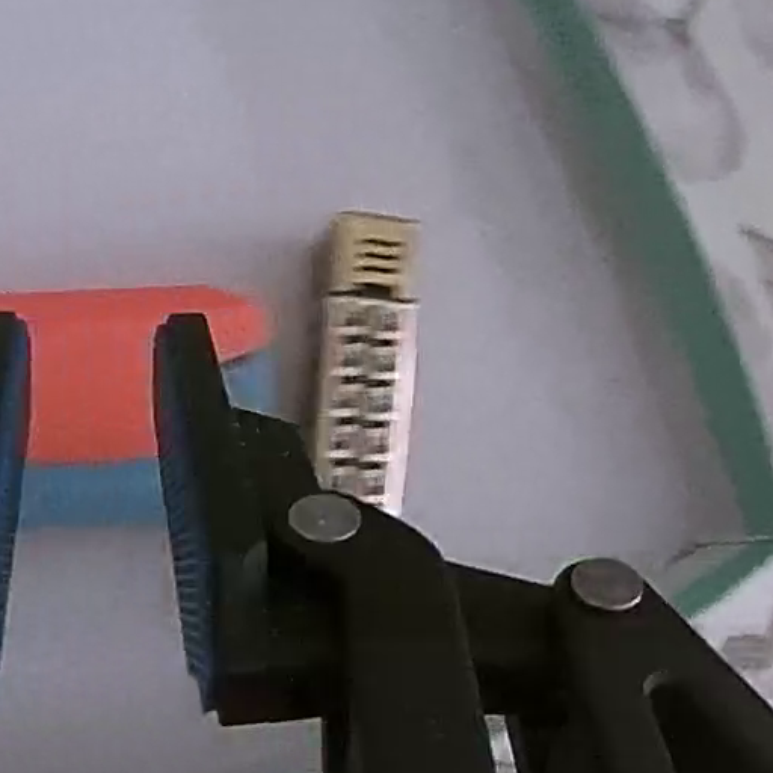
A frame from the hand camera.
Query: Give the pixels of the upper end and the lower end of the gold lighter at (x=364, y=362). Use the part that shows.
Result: (x=373, y=211) and (x=350, y=511)
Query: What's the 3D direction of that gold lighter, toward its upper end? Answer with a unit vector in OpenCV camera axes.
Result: [0.05, -0.99, 0.15]
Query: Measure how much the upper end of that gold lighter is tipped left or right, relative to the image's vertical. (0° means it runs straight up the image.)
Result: 4° right
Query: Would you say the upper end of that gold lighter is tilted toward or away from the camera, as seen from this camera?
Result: Away from the camera
